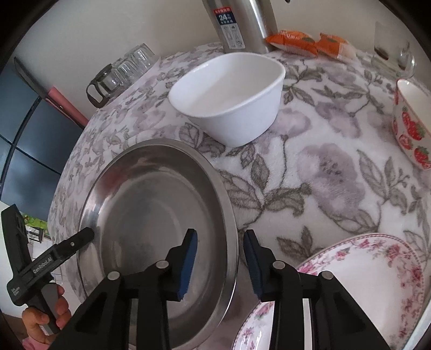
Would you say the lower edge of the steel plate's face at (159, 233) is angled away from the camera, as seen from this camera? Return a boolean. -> false
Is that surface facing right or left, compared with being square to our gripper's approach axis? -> left
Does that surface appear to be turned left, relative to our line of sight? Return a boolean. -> true
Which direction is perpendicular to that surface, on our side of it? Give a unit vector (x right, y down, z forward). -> [-0.35, -0.43, -0.83]
